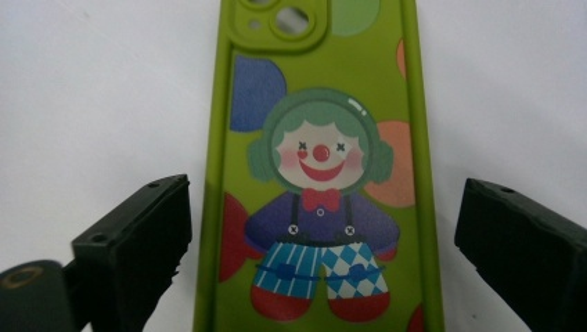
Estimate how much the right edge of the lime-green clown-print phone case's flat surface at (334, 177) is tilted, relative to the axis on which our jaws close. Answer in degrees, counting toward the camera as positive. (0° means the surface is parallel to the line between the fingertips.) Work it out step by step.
Normal (right, down, forward): x=0.01, y=-0.23, z=-0.97
Line between the fingertips: x=1.00, y=0.01, z=0.01
Result: 0
